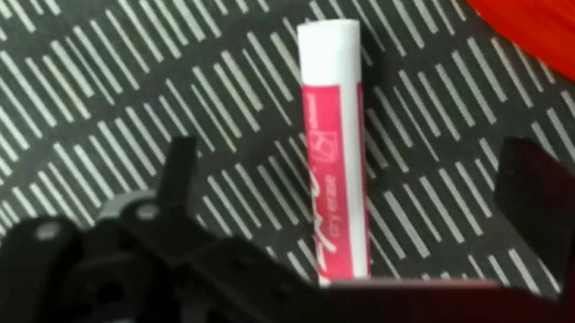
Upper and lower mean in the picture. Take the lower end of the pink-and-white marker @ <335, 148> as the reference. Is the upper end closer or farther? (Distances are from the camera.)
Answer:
Closer
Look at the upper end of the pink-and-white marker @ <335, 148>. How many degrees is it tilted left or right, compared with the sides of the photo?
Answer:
Left by 4 degrees
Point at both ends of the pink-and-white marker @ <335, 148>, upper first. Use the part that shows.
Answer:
<325, 20> and <345, 283>
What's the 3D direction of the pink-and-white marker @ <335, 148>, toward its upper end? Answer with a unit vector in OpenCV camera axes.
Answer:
x=-0.08, y=-0.95, z=-0.30
